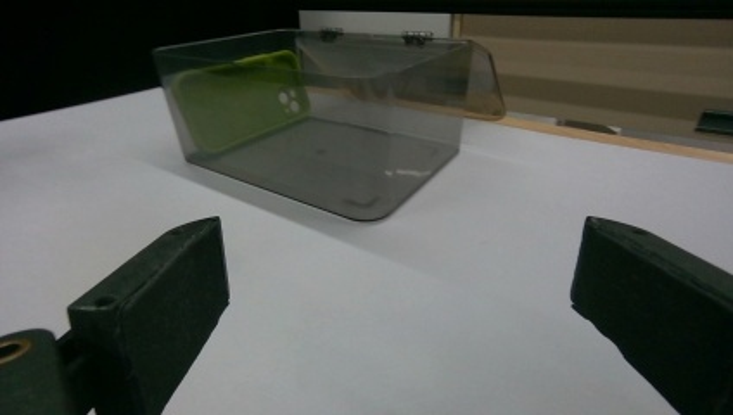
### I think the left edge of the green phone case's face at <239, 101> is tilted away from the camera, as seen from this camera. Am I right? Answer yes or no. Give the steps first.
Normal (right, down, forward): x=-0.55, y=0.46, z=-0.70
Result: Yes.

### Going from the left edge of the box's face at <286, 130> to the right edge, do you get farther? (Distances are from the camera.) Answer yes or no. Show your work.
Normal (right, down, forward): x=-0.53, y=0.46, z=-0.71
Result: No.

